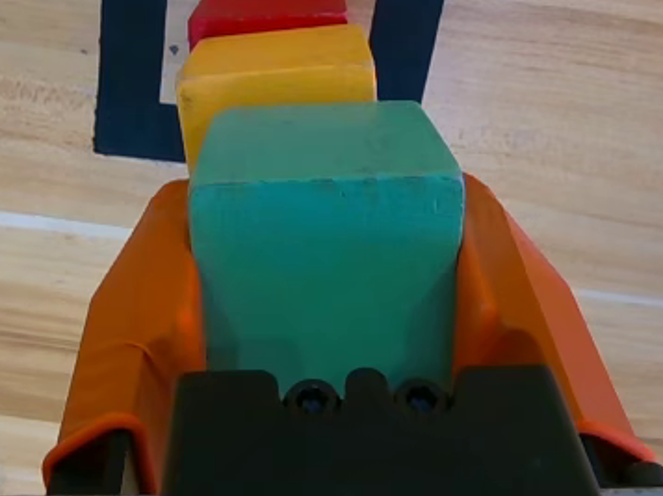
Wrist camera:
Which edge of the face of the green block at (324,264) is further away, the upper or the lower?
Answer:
lower
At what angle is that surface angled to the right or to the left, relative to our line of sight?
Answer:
4° right
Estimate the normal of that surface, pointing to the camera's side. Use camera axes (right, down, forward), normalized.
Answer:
[0.07, 0.41, -0.91]
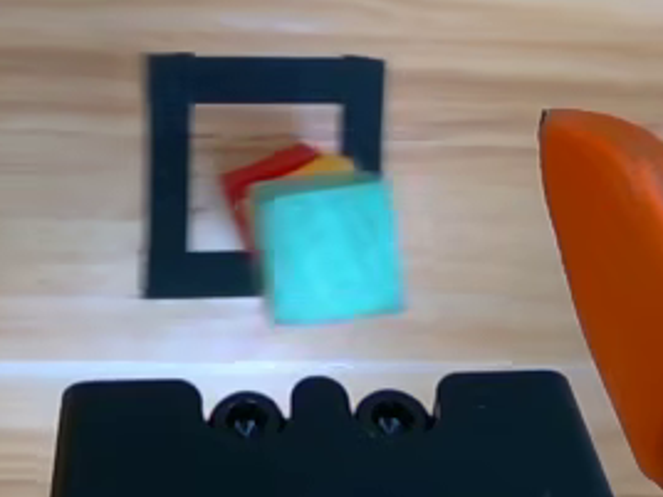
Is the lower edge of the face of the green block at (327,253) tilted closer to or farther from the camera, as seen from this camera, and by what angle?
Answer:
7° farther
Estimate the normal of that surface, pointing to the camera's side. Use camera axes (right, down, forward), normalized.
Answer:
[0.10, 0.11, -0.99]
